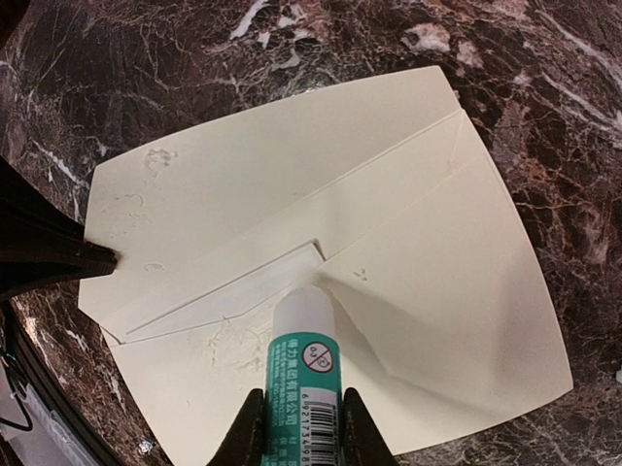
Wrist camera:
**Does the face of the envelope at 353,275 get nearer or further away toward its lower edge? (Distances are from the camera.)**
Further away.

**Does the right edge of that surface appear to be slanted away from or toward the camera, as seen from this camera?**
Toward.

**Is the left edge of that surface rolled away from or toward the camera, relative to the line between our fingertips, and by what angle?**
Away by 20 deg.

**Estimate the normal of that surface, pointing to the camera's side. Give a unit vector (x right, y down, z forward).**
[-0.33, 0.11, -0.94]

